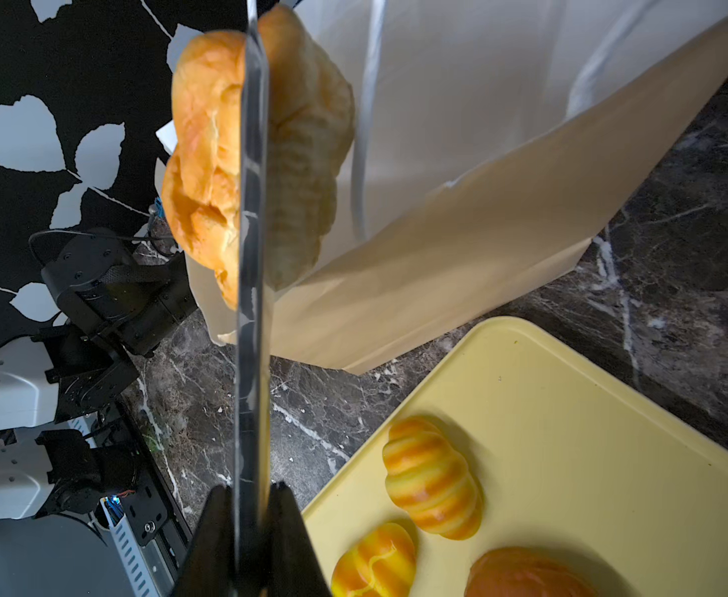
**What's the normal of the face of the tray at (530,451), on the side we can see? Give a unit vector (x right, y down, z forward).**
[-0.18, -0.20, -0.96]

